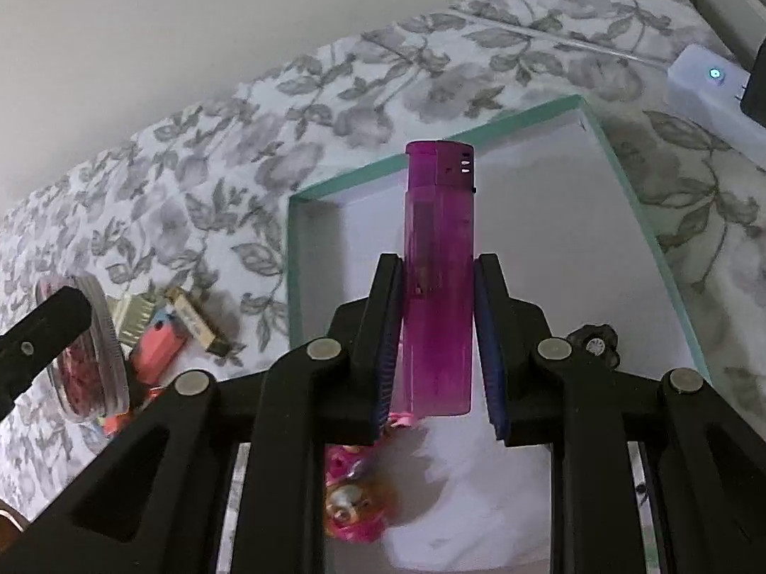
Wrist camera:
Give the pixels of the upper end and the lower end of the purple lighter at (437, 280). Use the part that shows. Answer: (442, 141) and (432, 417)
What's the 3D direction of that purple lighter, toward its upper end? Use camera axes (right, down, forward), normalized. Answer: x=0.06, y=-1.00, z=0.04
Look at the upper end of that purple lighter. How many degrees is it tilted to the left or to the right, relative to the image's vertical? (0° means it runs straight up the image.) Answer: 2 degrees right
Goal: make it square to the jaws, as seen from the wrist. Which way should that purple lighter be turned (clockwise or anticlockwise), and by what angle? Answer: Turn it 3 degrees anticlockwise
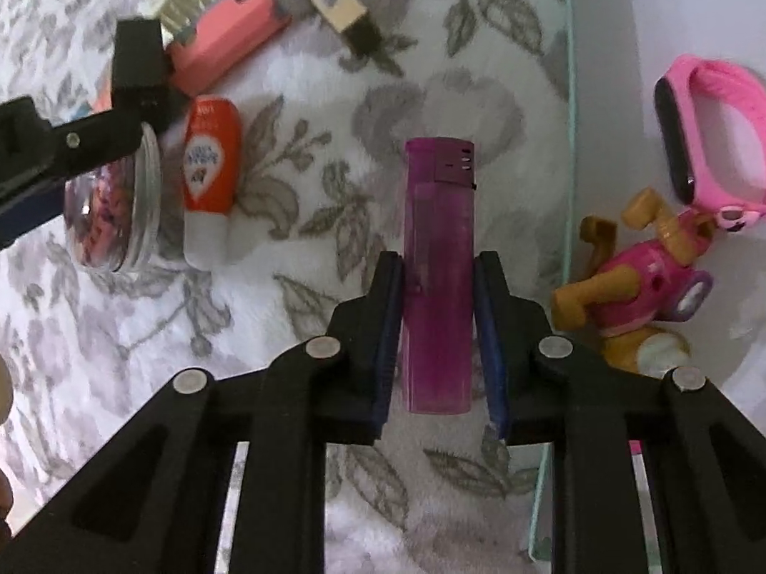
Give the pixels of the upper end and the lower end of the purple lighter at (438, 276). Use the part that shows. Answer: (438, 138) and (437, 414)
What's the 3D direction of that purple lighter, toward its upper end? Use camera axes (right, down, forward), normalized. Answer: x=0.00, y=-0.99, z=-0.14
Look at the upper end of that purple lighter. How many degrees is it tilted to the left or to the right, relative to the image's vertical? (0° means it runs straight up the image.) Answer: 0 degrees
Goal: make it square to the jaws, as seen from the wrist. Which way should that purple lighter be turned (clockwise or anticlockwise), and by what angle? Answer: 0 degrees
